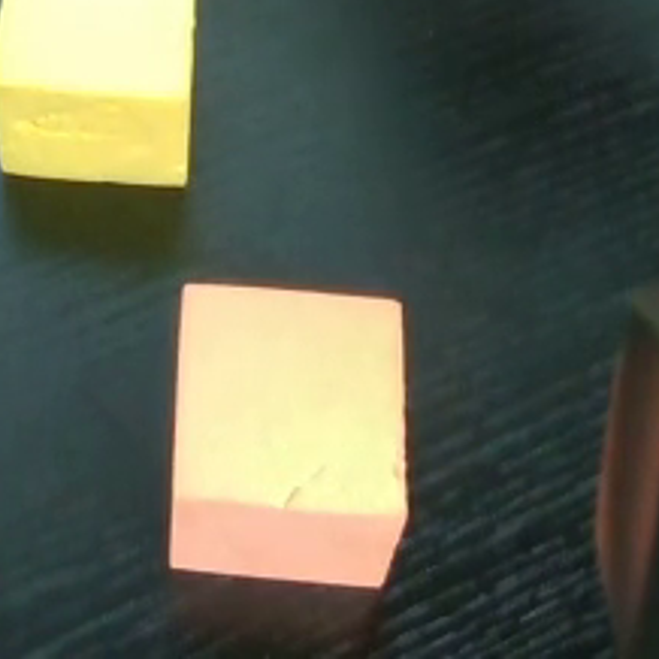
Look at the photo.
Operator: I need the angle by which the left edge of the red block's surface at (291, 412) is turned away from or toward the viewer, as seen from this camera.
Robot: 2° toward
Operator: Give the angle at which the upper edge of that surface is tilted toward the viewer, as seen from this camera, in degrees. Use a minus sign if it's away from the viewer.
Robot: -24
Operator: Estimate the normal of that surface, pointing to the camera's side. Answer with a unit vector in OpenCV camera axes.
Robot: (0.05, -0.44, -0.89)
